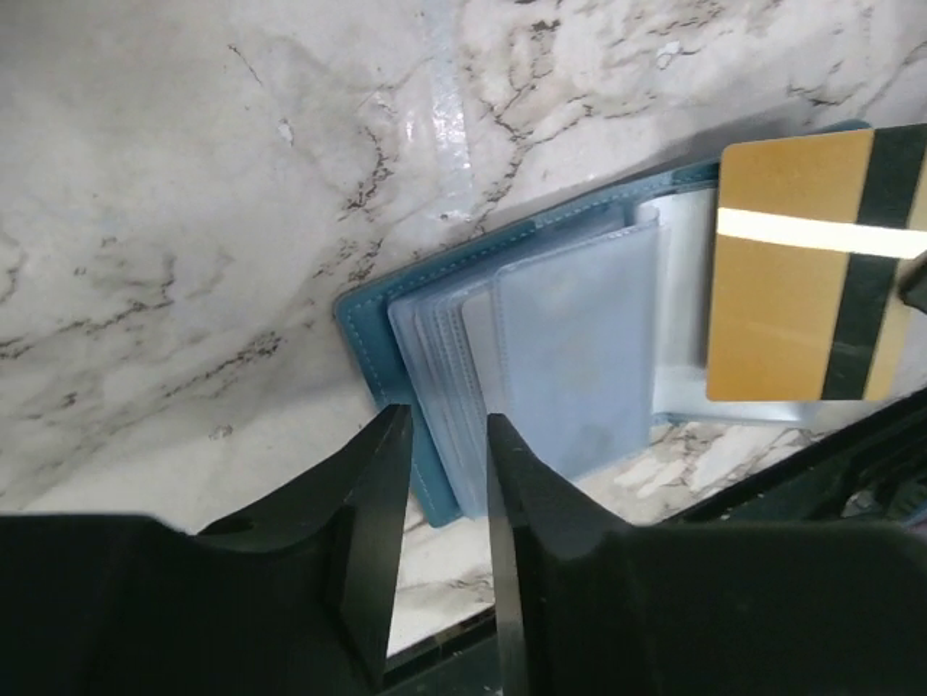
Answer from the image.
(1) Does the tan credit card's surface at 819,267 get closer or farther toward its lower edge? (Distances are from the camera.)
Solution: Farther
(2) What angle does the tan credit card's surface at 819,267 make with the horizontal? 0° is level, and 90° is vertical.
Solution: 36°
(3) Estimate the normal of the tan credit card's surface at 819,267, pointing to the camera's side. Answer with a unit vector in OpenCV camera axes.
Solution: (-0.22, 0.52, -0.82)
